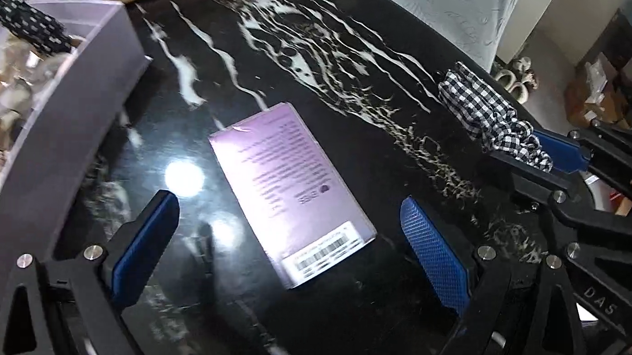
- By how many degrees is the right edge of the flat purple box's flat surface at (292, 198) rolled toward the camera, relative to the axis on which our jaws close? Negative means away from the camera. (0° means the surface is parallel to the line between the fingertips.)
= -1
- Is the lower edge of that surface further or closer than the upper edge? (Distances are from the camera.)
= Closer.
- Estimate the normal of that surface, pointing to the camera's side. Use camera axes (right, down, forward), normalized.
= [0.13, -0.33, -0.93]
